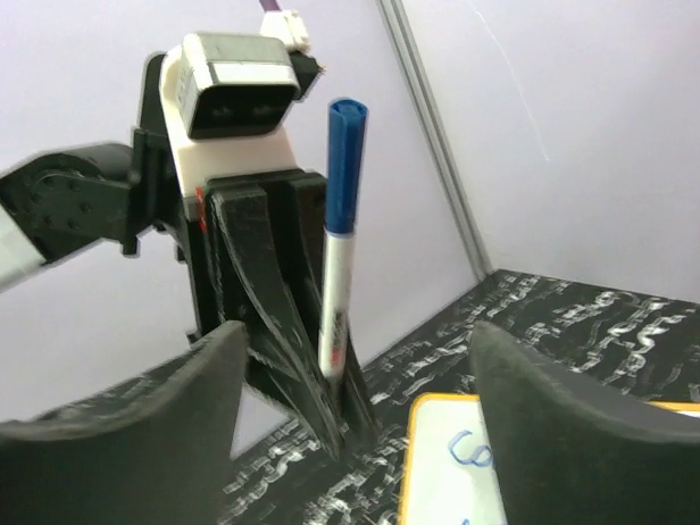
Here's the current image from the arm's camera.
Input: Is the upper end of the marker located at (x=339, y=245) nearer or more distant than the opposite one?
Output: Nearer
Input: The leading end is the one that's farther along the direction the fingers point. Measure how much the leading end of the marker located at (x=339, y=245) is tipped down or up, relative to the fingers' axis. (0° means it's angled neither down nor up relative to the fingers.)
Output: Up by 74°
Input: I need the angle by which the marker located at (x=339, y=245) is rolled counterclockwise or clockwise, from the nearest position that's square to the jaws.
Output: Clockwise by 6°
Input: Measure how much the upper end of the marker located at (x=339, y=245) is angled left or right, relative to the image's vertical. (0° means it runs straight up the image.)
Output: Right by 3°
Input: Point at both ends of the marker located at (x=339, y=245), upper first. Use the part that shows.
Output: (x=348, y=99) and (x=331, y=385)
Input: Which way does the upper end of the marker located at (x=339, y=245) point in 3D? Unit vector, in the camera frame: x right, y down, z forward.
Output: x=0.07, y=-0.85, z=-0.52
